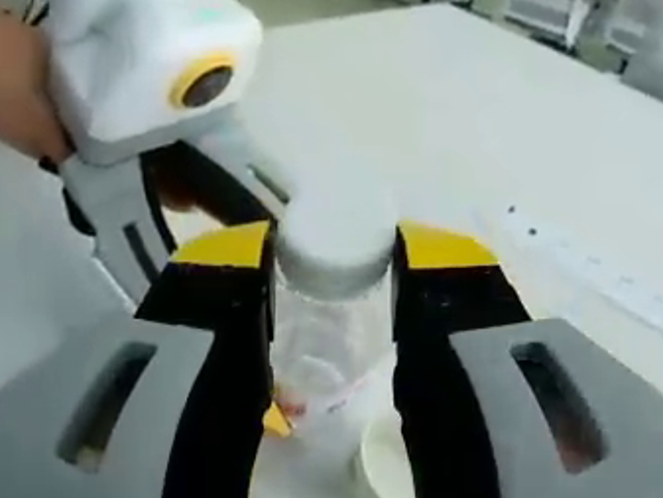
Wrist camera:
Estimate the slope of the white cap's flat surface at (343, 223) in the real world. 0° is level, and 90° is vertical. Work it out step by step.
Normal (right, down, forward): x=0.08, y=-0.55, z=-0.83
Up: x=0.16, y=-0.62, z=-0.77
Result: 7 deg

